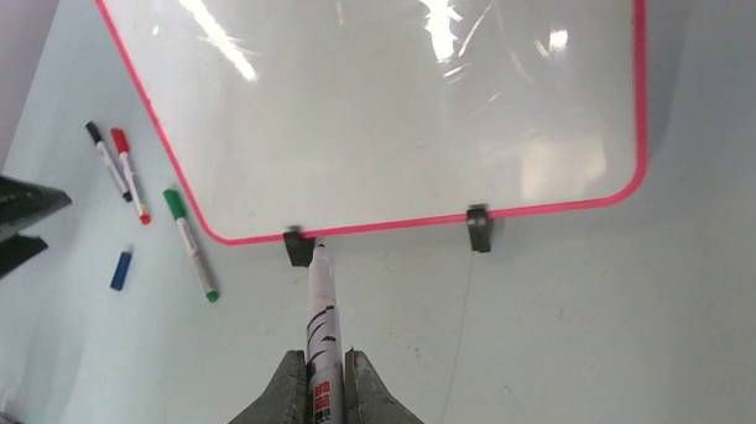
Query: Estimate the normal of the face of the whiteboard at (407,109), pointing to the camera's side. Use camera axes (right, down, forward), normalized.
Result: [-0.29, 0.46, -0.84]
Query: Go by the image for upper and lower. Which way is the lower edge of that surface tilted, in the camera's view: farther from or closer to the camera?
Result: Farther from the camera.
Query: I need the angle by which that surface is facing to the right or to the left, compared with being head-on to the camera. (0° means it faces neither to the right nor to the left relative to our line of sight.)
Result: 15° to the left.
